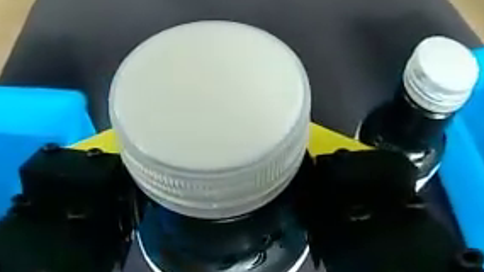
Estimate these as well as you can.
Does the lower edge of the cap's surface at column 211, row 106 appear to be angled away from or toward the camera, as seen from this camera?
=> Toward
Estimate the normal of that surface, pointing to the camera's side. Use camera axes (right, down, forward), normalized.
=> (0.00, -0.40, -0.92)
